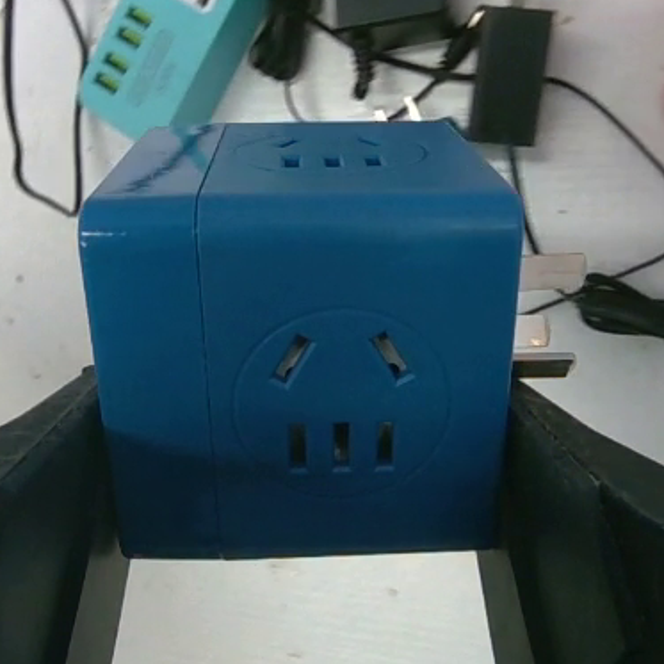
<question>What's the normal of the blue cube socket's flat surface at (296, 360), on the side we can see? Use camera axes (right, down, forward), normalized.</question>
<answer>x=0.05, y=0.39, z=-0.92</answer>
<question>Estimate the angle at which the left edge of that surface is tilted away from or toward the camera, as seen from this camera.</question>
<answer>0 deg</answer>
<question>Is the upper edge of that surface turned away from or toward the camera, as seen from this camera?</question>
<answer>toward</answer>
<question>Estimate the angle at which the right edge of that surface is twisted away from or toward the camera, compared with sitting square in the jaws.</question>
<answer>2 deg away</answer>
